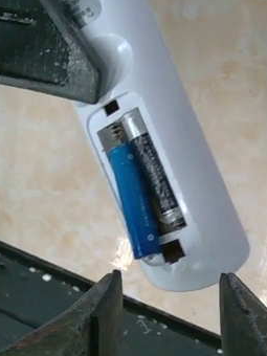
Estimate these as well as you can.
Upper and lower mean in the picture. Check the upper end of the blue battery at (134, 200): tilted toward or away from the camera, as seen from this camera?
away
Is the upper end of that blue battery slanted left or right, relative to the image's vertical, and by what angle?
16 degrees left
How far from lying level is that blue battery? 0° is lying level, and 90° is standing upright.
7 degrees
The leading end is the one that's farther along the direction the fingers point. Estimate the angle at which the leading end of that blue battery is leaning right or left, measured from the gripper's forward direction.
20 degrees left
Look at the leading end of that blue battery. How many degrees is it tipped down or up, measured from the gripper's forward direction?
35 degrees up
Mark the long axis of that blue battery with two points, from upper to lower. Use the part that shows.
(118, 144) and (150, 256)
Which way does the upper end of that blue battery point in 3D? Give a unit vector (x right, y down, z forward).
x=-0.27, y=-0.94, z=0.20
